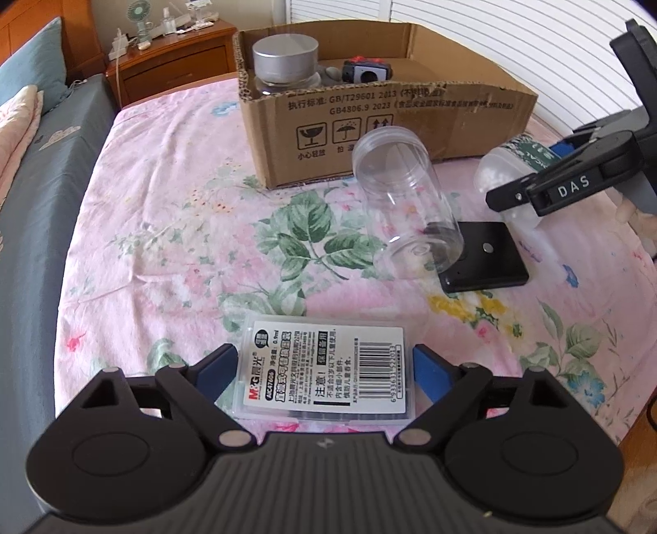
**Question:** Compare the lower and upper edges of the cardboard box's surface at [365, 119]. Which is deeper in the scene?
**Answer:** The lower edge.

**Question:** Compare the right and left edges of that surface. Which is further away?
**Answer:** The right edge.

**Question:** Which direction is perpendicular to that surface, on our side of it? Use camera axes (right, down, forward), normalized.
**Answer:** (0.29, 0.80, -0.52)

